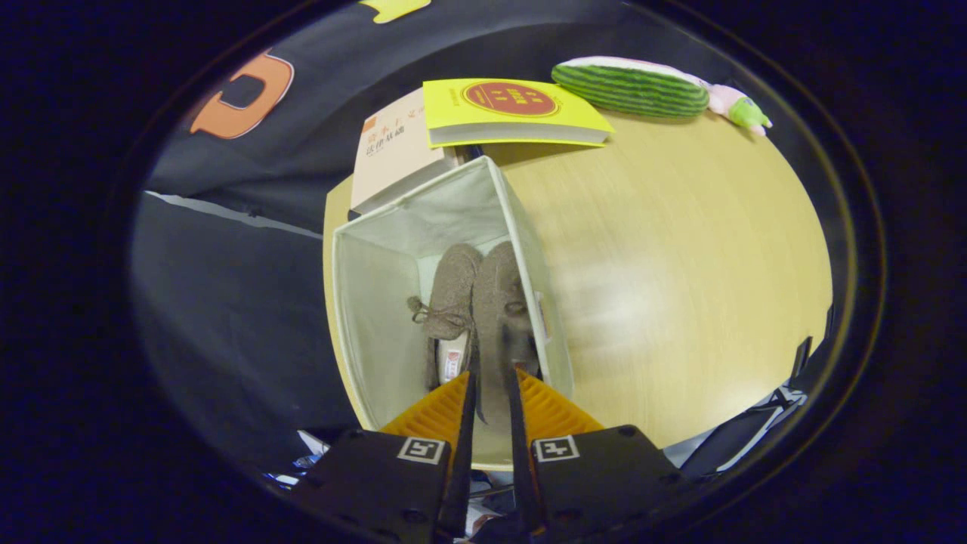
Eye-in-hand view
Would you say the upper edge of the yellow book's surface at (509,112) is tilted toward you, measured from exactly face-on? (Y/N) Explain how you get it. Normal (right, down, forward): x=0.12, y=-0.23, z=-0.97
Result: N
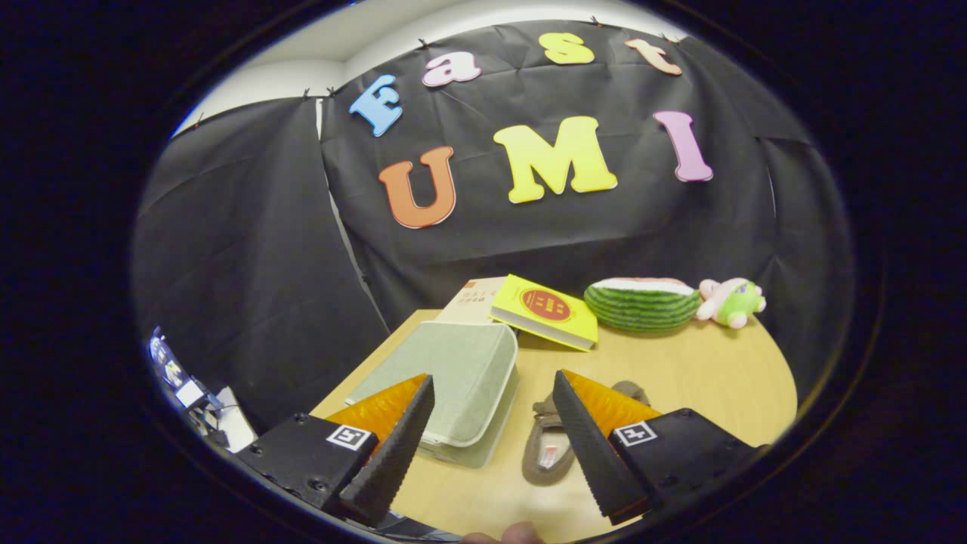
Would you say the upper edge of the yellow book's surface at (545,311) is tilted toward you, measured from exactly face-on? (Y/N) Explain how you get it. Normal (right, down, forward): x=0.23, y=-0.83, z=-0.51
Result: N
